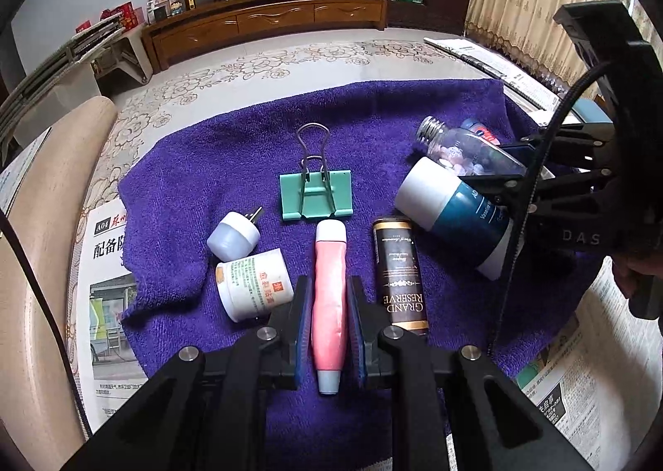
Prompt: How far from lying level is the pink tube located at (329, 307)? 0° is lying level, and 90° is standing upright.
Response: 2°

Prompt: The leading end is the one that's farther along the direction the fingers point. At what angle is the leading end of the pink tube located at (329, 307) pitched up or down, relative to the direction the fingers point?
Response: up by 43°

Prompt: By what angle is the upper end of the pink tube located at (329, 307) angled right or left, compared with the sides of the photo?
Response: right by 1°

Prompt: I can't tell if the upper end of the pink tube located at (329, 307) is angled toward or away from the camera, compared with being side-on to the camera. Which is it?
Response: away from the camera

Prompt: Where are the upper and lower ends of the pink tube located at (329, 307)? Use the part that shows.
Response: (332, 219) and (327, 394)

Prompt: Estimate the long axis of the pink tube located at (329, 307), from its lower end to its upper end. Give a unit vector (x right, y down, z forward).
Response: (0.02, -0.88, 0.47)

